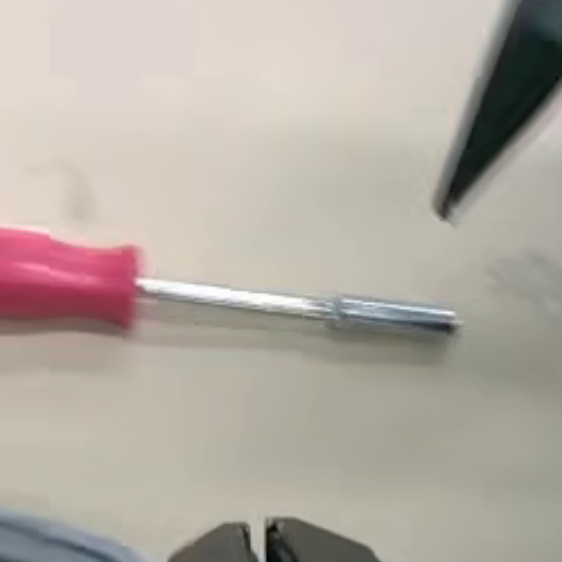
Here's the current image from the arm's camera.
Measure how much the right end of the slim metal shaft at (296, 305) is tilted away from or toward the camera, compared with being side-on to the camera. away from the camera by 5°
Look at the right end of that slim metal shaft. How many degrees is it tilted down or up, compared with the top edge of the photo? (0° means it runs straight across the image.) down by 6°
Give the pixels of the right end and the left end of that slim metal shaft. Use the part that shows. (459, 323) and (138, 288)
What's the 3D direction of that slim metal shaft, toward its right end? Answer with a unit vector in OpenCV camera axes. x=0.99, y=0.11, z=0.07
